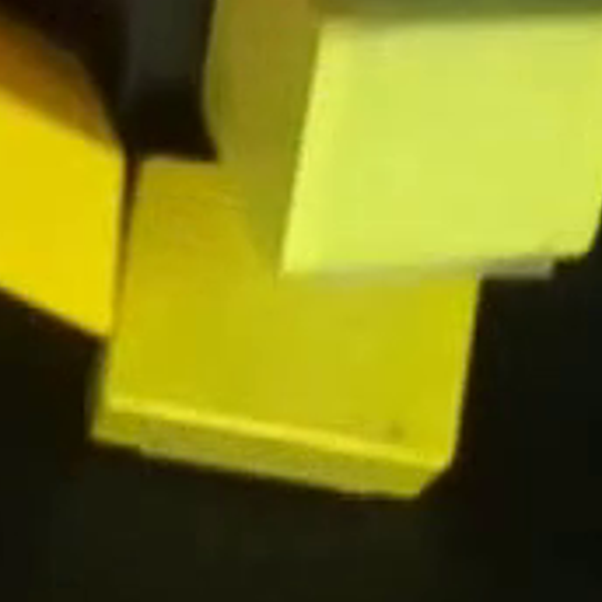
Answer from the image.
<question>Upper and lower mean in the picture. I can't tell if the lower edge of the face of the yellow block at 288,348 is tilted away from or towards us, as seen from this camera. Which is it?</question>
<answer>towards</answer>
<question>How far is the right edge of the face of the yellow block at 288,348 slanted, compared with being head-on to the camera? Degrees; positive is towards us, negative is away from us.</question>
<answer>-10</answer>
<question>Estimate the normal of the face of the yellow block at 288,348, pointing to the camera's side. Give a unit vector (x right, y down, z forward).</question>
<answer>(0.16, -0.41, -0.90)</answer>
